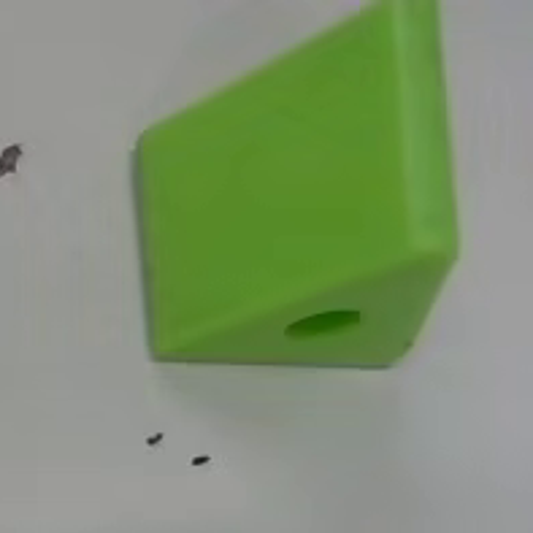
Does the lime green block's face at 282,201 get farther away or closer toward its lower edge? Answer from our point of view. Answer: closer
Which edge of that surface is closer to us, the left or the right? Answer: right
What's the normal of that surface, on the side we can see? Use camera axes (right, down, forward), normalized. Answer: [-0.40, -0.28, -0.87]
